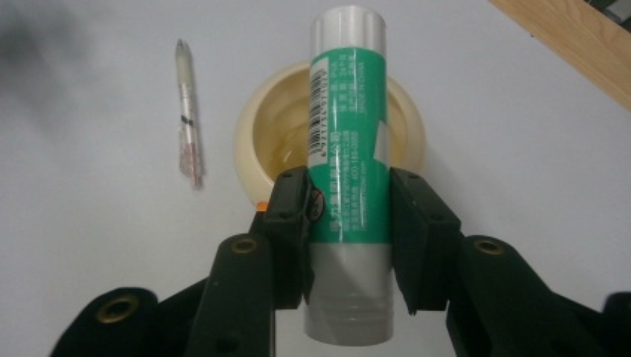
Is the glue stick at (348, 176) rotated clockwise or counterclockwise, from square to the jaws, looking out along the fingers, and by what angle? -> 0°
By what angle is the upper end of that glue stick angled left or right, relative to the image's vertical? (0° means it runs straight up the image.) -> 0°
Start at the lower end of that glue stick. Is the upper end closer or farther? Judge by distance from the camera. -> farther
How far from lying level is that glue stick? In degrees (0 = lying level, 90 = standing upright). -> 11°
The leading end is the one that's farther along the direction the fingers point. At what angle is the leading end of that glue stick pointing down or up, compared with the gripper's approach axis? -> 64° up
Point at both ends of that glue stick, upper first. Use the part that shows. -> (347, 6) and (348, 344)
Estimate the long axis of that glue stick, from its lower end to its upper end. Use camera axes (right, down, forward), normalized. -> x=0.01, y=-0.99, z=0.15
